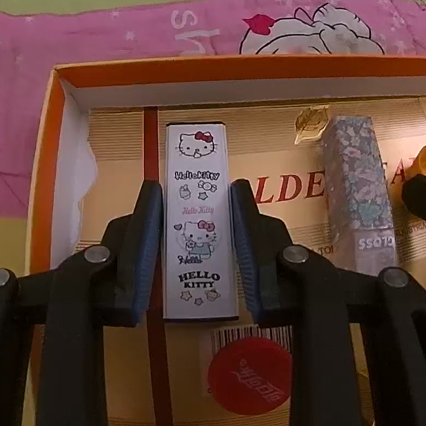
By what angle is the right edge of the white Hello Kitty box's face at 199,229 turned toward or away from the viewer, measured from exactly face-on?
away from the viewer by 4 degrees
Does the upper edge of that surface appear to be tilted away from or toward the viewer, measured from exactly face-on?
away from the viewer
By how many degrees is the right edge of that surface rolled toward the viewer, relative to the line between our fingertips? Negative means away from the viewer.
-3
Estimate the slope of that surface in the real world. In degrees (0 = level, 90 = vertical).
6 degrees
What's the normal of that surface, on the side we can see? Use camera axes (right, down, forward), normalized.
[0.11, -0.32, -0.94]
